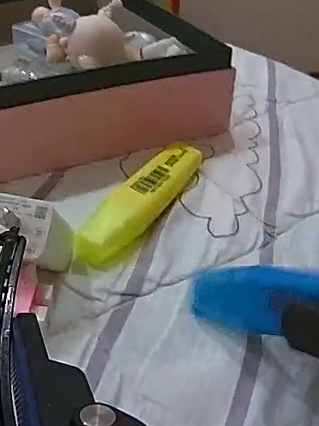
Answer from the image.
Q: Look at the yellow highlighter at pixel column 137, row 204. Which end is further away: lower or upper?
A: the upper end
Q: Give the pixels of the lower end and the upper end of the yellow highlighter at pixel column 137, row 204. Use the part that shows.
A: column 80, row 260 and column 193, row 146
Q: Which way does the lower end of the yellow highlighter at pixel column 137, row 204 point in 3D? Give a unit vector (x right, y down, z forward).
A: (-0.50, 0.53, -0.69)
